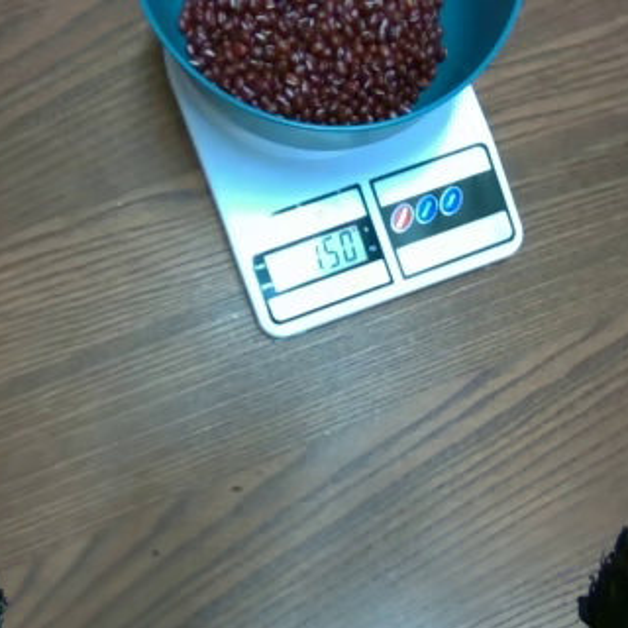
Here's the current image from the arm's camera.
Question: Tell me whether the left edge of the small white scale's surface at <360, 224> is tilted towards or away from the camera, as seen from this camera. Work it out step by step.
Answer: Normal (right, down, forward): (0.11, -0.05, -0.99)
Result: towards the camera

